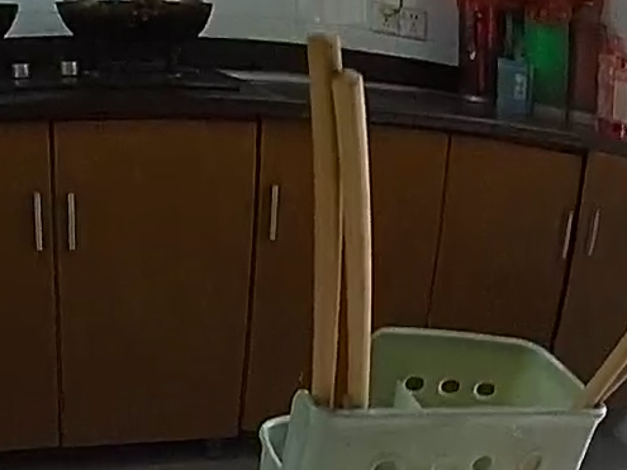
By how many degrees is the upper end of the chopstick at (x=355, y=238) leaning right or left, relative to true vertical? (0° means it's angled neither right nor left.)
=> left by 7 deg
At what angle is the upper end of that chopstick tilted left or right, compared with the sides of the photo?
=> left by 2 deg
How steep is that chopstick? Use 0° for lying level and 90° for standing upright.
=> 61 deg
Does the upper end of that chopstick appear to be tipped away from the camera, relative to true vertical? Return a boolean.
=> false
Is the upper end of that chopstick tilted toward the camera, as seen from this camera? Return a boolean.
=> true
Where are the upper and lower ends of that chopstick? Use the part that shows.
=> (x=342, y=70) and (x=357, y=408)
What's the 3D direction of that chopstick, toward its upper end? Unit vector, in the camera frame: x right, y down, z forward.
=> [-0.05, -0.76, -0.65]
